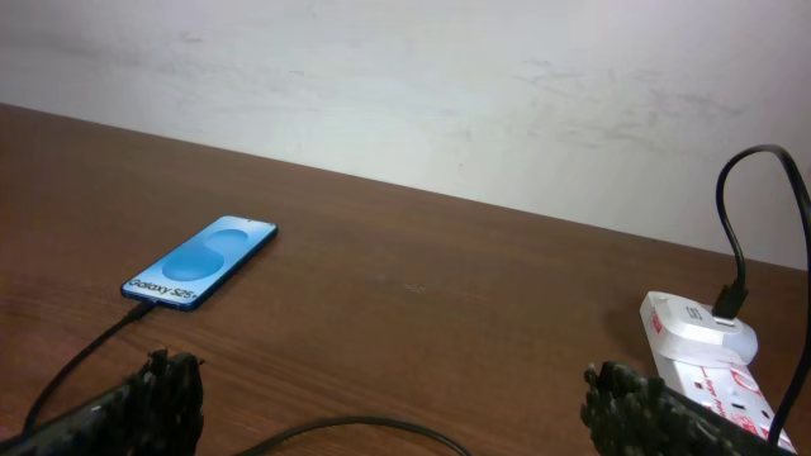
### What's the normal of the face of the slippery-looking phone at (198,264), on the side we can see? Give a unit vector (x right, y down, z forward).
[0.09, -0.88, -0.47]

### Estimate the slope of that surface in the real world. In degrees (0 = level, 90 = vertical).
1°

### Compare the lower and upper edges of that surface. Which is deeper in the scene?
upper

